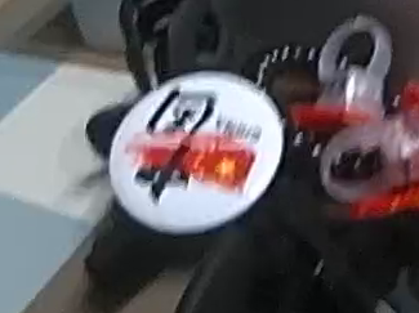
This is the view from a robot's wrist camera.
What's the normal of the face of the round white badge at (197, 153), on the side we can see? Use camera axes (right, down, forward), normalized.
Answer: x=-0.26, y=-0.49, z=-0.83
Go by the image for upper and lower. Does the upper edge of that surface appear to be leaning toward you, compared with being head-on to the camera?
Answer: no
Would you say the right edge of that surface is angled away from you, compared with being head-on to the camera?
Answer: no
